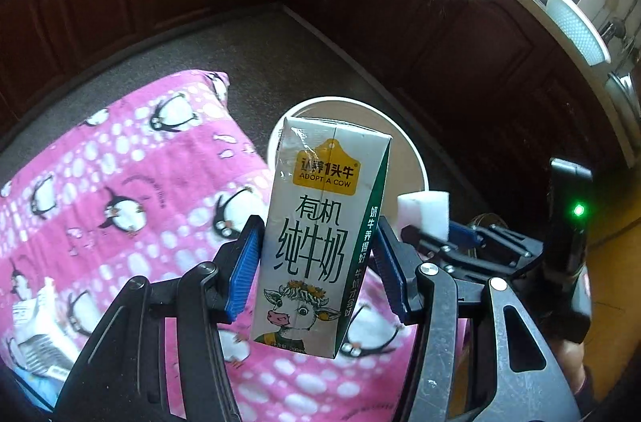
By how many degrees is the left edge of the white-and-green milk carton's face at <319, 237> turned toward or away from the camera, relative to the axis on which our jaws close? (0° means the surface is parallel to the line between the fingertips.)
7 degrees away from the camera
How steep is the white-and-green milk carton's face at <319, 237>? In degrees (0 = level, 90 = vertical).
34 degrees
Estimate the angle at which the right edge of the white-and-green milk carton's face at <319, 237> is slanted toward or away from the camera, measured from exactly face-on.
6 degrees toward the camera
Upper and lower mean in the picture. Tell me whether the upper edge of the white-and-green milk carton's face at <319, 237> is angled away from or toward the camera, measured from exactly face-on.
Toward the camera
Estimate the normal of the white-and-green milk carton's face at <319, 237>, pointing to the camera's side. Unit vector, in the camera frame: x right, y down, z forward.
x=-0.10, y=0.17, z=-0.98
